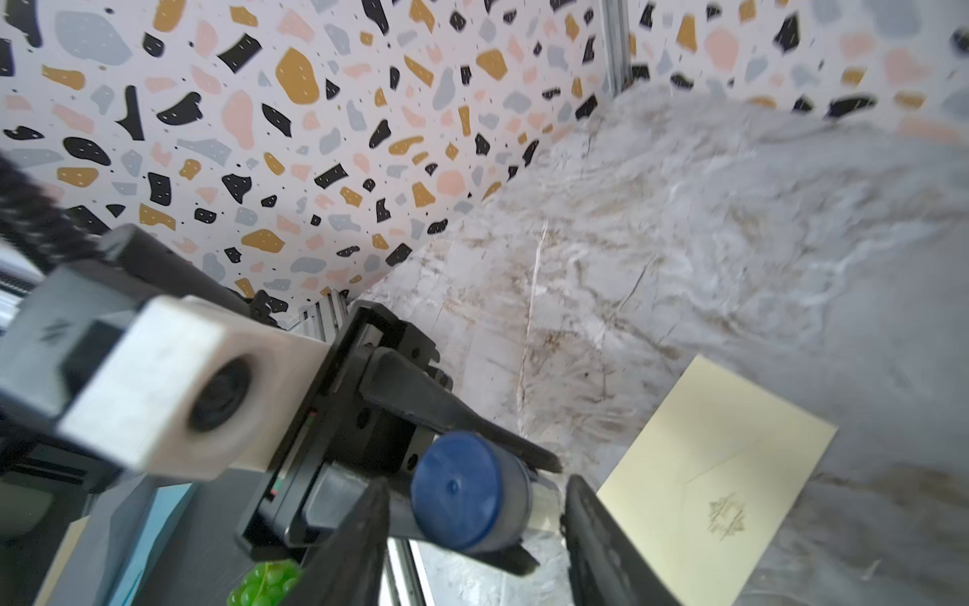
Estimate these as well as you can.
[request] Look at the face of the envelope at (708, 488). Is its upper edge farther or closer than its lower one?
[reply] farther
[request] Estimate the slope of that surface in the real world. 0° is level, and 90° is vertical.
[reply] 0 deg
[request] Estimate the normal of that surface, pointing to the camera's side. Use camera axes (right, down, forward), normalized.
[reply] [-0.37, -0.58, -0.72]
